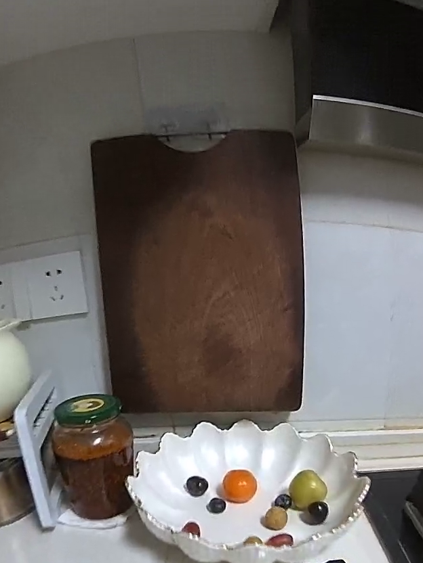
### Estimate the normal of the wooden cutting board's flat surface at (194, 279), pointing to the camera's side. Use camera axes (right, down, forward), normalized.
x=0.02, y=0.05, z=-1.00

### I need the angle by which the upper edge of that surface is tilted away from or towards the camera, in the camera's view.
Towards by 3 degrees.

